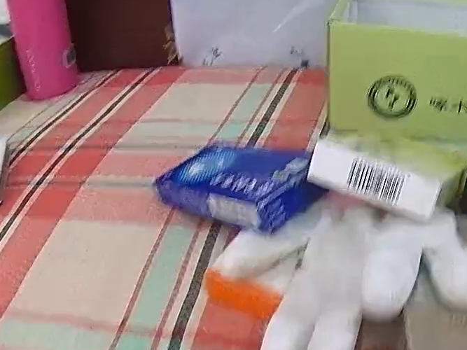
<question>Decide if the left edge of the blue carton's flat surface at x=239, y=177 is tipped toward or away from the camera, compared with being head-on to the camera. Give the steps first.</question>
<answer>Normal (right, down, forward): [-0.30, -0.87, -0.39]
Result: away</answer>
